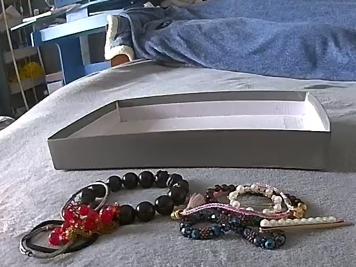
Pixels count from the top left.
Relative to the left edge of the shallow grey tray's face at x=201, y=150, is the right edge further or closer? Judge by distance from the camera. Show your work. Normal (right, down, forward): x=-0.25, y=0.35, z=-0.90
Result: closer
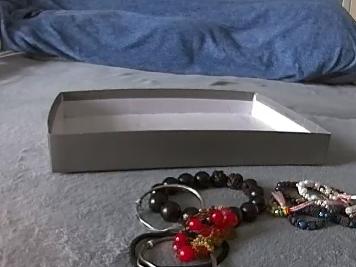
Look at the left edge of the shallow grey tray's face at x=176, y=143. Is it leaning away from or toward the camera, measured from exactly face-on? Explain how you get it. Normal (right, down, forward): x=0.26, y=0.37, z=-0.89
Result: toward
